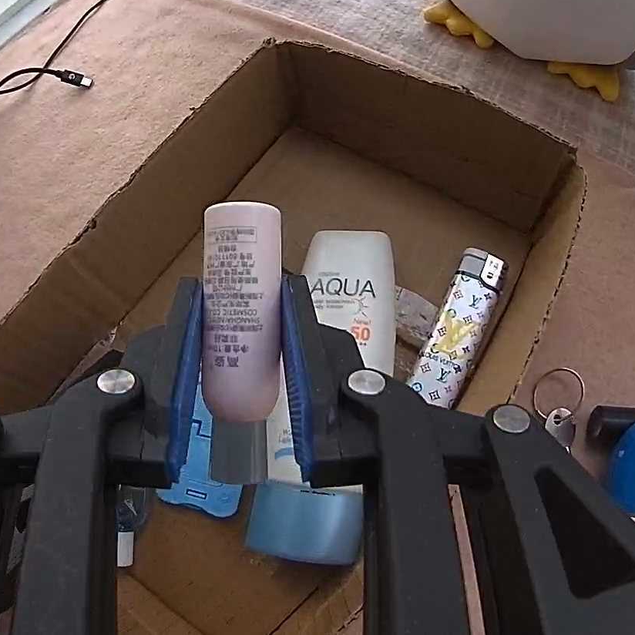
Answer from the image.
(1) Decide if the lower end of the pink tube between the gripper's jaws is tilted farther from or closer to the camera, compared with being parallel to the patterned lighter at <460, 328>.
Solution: Farther.
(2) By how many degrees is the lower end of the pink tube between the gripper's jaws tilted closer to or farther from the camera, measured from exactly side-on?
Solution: 0°.
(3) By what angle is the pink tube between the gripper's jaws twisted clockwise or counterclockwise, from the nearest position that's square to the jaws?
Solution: CW by 3°.
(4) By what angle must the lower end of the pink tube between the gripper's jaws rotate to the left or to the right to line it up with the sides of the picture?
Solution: Turn it right by 3°.
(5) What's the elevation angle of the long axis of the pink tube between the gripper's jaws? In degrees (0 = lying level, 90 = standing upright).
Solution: 18°.
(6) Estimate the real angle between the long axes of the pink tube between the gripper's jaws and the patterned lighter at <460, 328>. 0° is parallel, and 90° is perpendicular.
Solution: 31°.
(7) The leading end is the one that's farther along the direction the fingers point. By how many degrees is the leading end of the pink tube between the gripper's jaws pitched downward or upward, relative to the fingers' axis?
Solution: Up by 58°.
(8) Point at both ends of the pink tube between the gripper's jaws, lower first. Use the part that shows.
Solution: <235, 423> and <246, 201>
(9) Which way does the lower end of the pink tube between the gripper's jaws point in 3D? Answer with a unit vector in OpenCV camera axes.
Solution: x=-0.02, y=1.00, z=0.00
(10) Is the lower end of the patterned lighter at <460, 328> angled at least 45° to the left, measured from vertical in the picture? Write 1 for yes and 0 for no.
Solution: 0
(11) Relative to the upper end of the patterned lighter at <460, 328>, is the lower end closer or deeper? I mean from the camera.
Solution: Closer.
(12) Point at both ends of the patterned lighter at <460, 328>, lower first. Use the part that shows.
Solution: <427, 402> and <489, 252>
